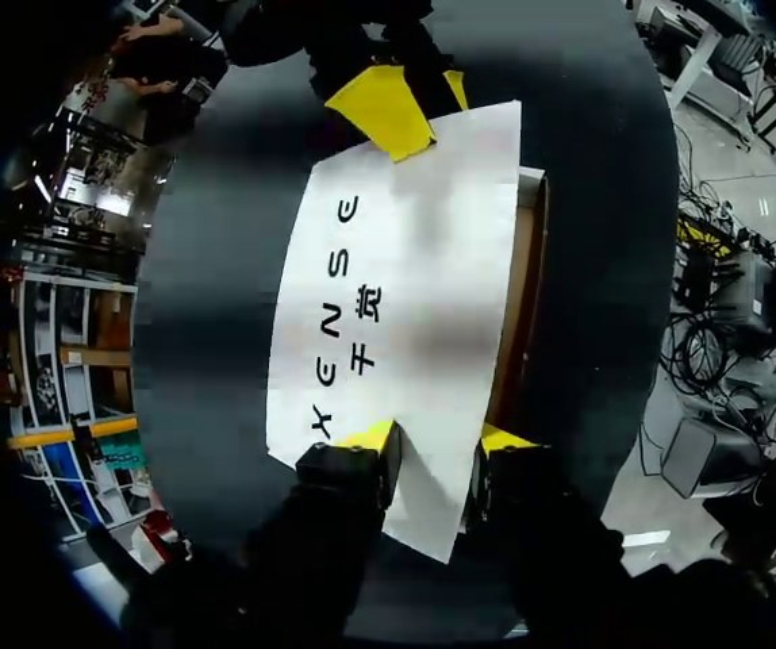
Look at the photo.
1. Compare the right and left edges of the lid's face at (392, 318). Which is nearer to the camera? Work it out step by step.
Normal (right, down, forward): (-0.62, -0.03, -0.78)
Result: The right edge
